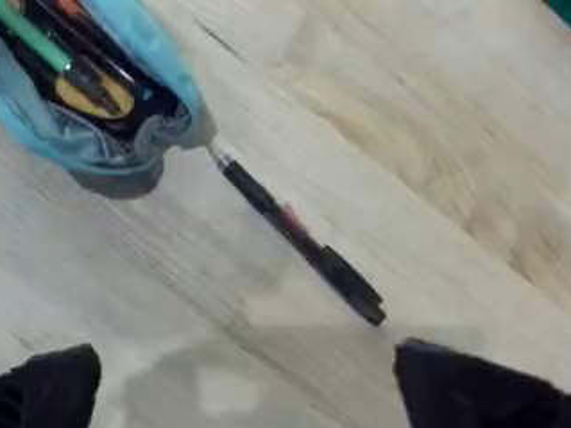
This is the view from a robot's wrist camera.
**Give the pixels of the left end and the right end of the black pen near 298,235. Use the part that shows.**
209,150 and 385,319

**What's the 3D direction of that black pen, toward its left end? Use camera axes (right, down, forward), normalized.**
(-0.72, -0.69, 0.03)

